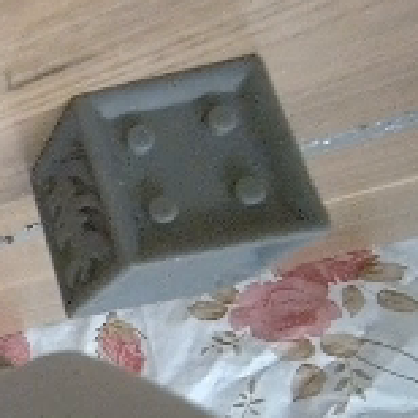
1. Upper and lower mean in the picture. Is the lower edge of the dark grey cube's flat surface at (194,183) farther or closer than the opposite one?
Closer.
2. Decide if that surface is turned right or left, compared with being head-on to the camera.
Right.
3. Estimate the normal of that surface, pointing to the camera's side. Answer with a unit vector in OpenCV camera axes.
x=0.40, y=-0.41, z=-0.82
